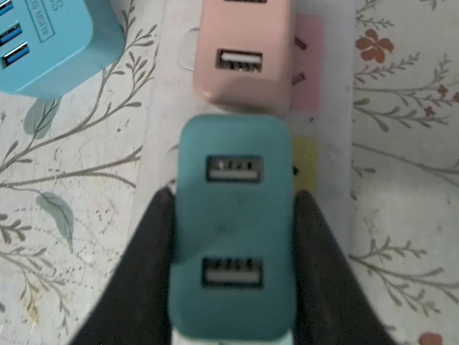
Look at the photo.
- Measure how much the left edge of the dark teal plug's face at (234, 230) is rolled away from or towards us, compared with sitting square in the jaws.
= 3° away from us
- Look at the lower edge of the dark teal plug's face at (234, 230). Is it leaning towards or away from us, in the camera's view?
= away from us
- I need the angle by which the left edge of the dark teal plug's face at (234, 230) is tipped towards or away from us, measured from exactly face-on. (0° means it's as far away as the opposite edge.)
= 3° away from us
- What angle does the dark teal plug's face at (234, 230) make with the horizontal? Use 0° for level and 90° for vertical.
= 6°
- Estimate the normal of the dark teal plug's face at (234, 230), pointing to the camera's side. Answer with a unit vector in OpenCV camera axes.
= x=-0.06, y=0.09, z=-0.99
